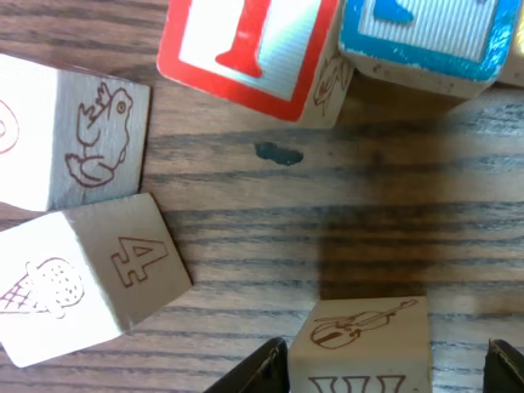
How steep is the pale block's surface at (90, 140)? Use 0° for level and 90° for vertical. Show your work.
Normal (right, down, forward): (0.90, 0.25, -0.36)
Up: (-0.37, 0.15, -0.91)
Result: 88 degrees
